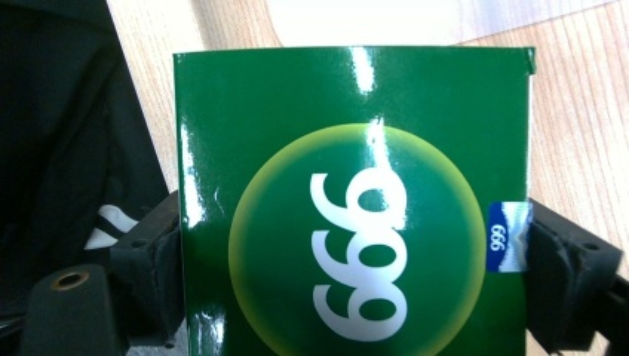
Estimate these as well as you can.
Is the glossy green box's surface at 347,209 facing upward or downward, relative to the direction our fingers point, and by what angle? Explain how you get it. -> Normal (right, down, forward): x=0.00, y=0.09, z=-1.00
Fingers: x=-0.01, y=-0.31, z=0.95
Result: Up by 13°
